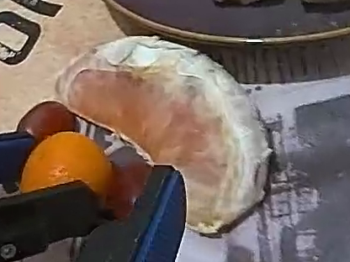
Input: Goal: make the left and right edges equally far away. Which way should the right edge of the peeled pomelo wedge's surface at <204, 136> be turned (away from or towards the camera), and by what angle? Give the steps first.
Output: Normal (right, down, forward): x=-0.55, y=-0.21, z=-0.81
Result: turn it away from the camera by 31 degrees
